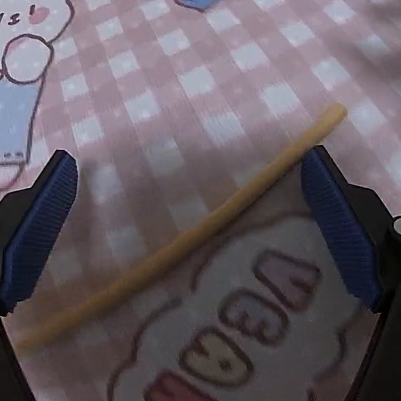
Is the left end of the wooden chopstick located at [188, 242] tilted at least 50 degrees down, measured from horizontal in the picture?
no

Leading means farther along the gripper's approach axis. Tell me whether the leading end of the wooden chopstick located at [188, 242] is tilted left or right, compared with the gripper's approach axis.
right

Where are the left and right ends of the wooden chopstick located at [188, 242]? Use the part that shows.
[16, 351] and [343, 106]

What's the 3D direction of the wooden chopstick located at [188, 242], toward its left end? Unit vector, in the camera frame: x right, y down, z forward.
(-0.78, 0.63, -0.07)

